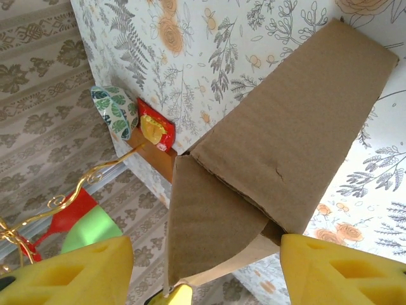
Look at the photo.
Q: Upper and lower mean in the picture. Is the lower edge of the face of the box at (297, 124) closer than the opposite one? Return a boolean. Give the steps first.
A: Normal (right, down, forward): x=0.16, y=-0.45, z=-0.88
Result: True
